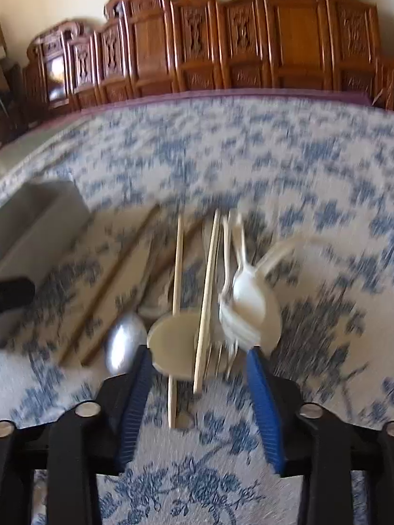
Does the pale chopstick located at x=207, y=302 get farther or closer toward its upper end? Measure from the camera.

farther

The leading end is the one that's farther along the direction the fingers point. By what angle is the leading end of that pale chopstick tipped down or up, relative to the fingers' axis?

27° up

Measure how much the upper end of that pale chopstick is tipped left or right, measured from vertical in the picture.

7° right

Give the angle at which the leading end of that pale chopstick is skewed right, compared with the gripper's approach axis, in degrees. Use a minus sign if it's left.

7

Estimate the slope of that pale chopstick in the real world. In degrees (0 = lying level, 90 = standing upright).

9°

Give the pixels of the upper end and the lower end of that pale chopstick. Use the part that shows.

x=217, y=209 and x=195, y=394

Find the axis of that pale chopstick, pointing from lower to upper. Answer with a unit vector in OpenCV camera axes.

[0.11, -0.61, 0.79]

